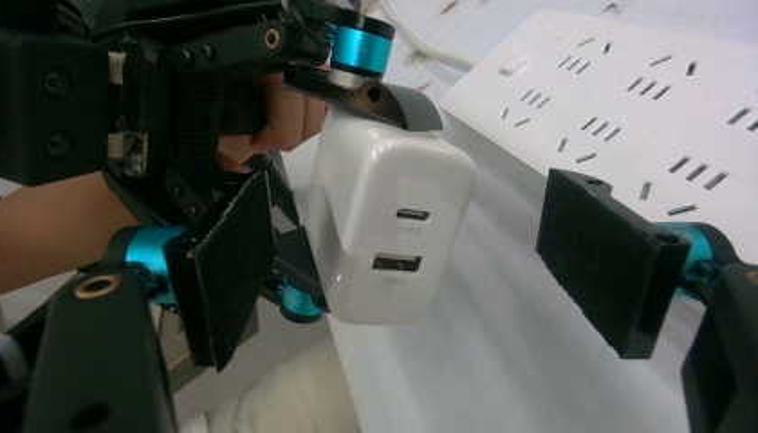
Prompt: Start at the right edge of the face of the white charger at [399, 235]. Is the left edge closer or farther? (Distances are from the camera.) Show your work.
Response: Normal (right, down, forward): (0.20, 0.40, -0.90)
Result: Closer.

